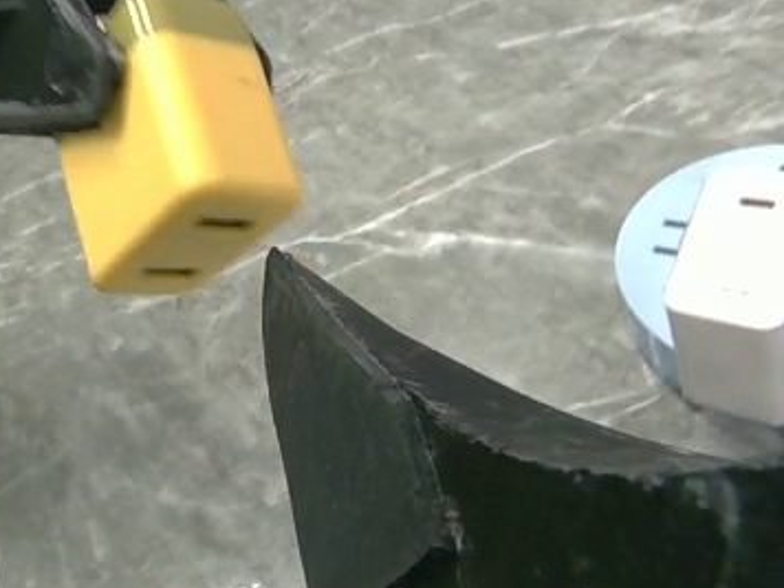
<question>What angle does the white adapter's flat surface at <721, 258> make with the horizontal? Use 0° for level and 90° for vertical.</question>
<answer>1°</answer>
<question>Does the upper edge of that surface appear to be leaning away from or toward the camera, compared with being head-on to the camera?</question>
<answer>away</answer>
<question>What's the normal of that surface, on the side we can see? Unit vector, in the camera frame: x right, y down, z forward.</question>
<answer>[-0.30, -0.55, -0.78]</answer>
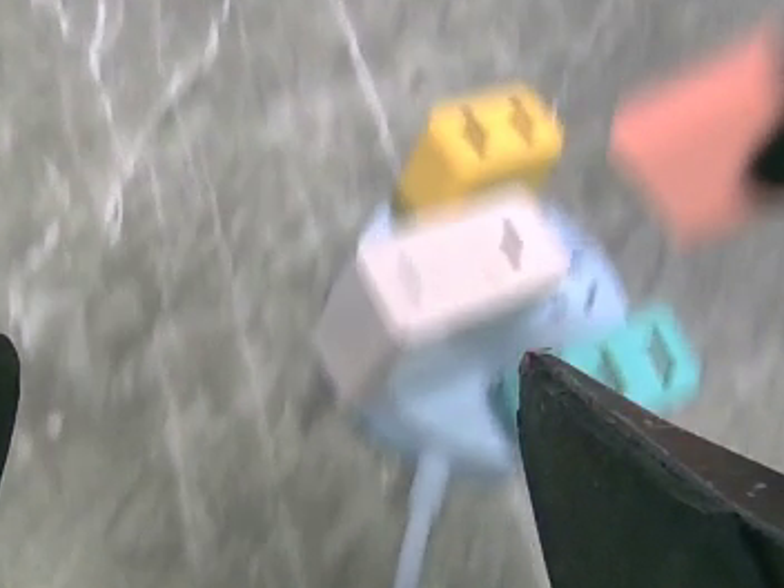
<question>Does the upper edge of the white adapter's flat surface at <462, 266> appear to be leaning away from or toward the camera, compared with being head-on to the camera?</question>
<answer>away</answer>
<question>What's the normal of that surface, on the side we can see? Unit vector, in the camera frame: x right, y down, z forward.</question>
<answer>[0.29, -0.43, -0.85]</answer>
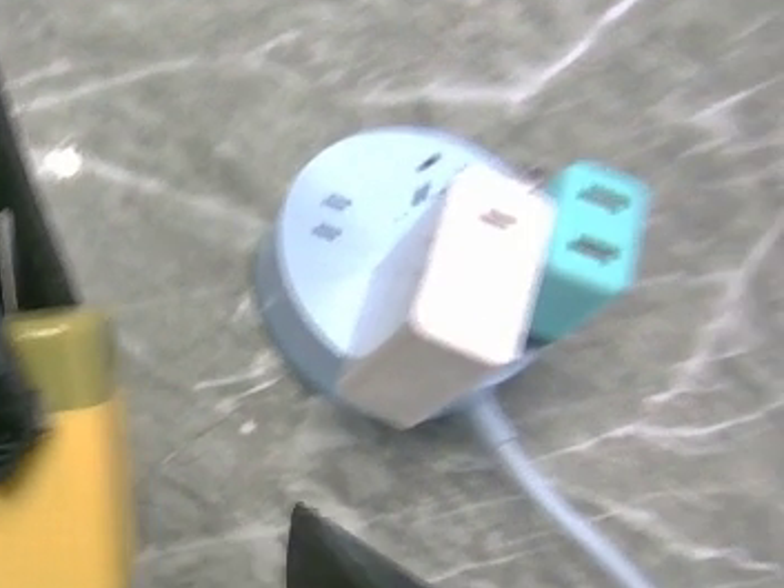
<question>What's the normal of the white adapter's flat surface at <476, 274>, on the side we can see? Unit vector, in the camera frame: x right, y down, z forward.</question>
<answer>[0.38, -0.44, -0.82]</answer>
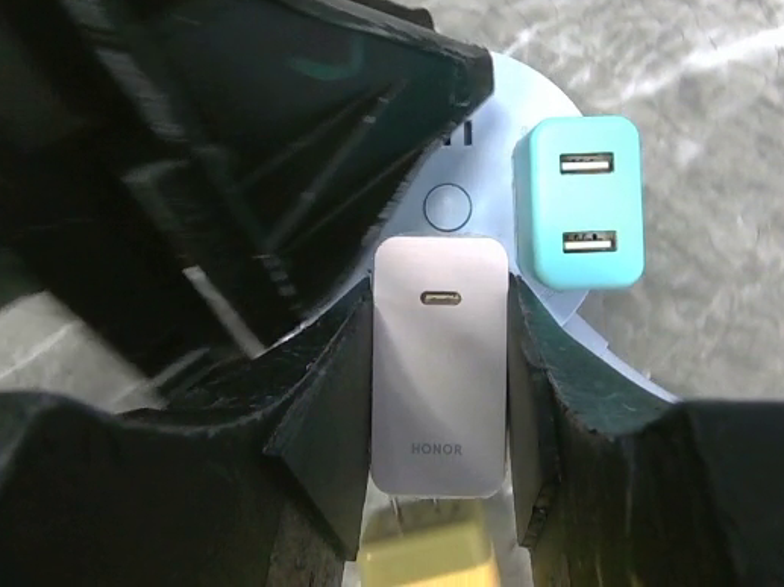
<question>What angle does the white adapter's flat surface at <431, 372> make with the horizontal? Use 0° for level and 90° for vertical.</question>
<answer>1°</answer>
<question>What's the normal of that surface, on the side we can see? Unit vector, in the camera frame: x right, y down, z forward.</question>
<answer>[-0.12, 0.11, -0.99]</answer>
